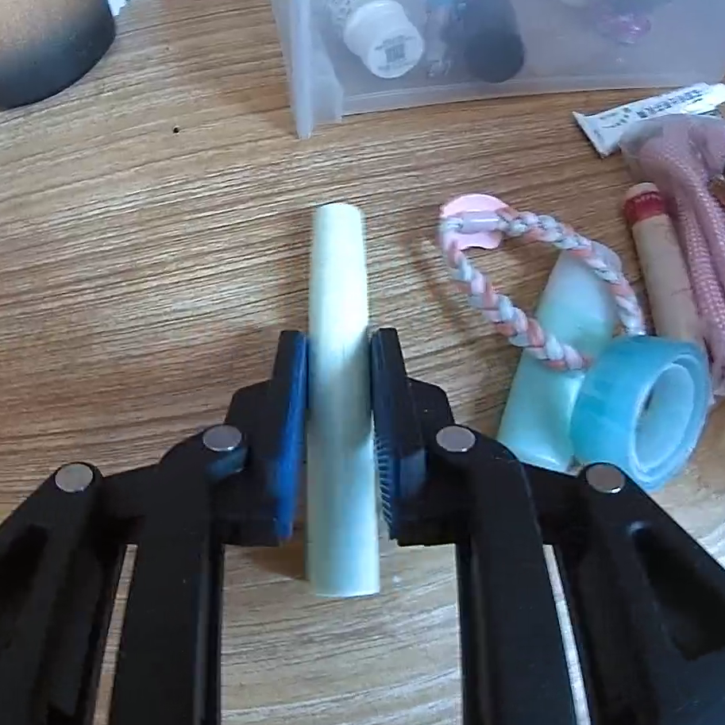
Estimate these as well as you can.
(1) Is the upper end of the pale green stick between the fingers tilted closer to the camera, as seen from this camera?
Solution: No.
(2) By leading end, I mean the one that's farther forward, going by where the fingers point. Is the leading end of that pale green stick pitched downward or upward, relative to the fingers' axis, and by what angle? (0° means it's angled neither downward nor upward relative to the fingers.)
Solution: Up by 40 deg.
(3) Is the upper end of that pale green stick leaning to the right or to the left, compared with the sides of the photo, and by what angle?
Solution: Left by 1 deg.
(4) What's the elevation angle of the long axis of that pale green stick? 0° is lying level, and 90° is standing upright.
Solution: 2 deg.
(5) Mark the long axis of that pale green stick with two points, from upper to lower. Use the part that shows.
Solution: 334,202 and 343,598
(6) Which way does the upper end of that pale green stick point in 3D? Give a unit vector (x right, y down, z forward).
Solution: (-0.04, -0.95, 0.31)
